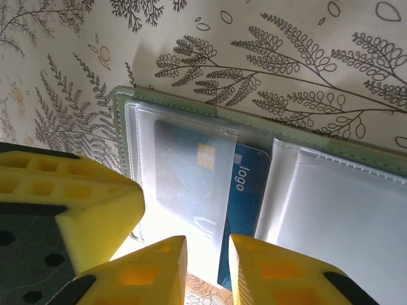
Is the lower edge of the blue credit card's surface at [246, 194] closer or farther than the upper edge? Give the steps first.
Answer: Normal (right, down, forward): [-0.54, 0.35, -0.77]
Result: farther
